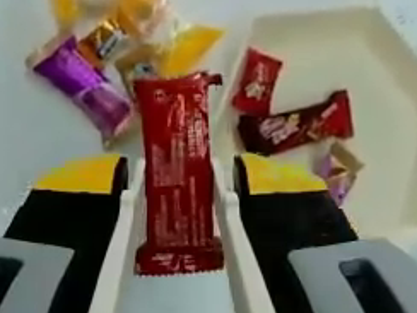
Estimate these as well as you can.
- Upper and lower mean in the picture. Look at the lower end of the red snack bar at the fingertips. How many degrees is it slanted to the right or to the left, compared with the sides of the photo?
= 3 degrees right
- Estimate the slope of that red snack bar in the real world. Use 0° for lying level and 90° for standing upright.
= 6 degrees
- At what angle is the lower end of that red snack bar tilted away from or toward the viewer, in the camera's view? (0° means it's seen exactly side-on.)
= 8 degrees toward
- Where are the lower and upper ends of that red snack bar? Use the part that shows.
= (182, 273) and (171, 74)
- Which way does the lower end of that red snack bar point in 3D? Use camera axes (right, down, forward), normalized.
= [0.08, 0.98, -0.17]
